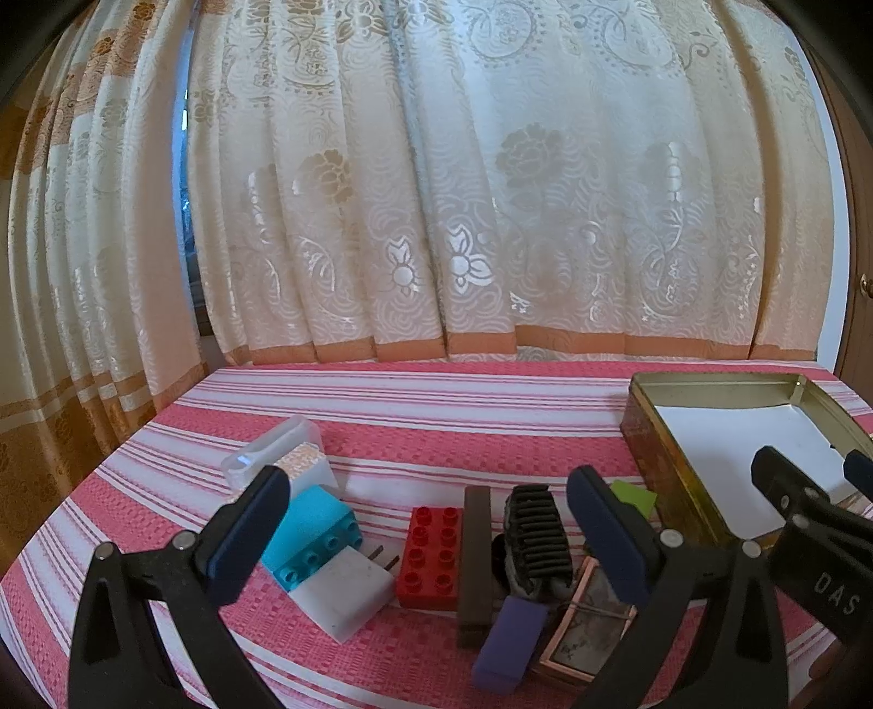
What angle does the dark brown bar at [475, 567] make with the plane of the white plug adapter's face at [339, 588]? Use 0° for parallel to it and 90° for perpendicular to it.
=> 2 deg
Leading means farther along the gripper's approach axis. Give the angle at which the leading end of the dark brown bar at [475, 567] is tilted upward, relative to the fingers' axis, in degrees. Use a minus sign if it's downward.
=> 10
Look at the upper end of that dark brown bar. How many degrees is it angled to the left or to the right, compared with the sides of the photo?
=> 1 deg right
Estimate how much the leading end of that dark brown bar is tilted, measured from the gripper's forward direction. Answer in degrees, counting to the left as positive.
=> -7
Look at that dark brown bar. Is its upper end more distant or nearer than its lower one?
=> more distant
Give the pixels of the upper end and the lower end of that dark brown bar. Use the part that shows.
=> [476, 485] and [473, 648]
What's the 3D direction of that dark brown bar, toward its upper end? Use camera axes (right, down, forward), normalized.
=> (0.08, -0.38, 0.92)
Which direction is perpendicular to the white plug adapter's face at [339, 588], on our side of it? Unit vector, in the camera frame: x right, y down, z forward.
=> (-0.03, -0.91, -0.40)
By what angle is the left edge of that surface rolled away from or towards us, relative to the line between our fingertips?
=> 3 deg away
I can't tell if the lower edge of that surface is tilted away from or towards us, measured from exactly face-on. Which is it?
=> towards
